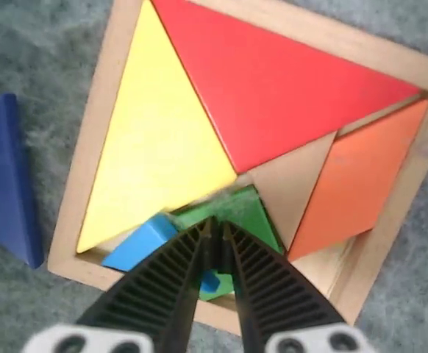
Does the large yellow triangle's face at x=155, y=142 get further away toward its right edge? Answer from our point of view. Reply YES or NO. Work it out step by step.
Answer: Normal (right, down, forward): x=-0.12, y=0.20, z=-0.97
Result: NO
